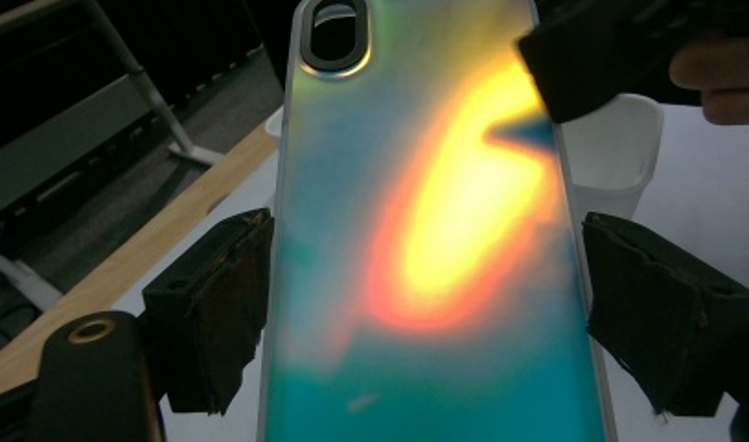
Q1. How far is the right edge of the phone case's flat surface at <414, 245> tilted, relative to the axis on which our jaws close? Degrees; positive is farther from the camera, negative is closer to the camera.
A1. -4

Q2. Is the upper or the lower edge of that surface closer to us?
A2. The lower edge.

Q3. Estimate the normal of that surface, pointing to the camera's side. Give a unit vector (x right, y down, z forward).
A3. (-0.10, -0.26, -0.96)

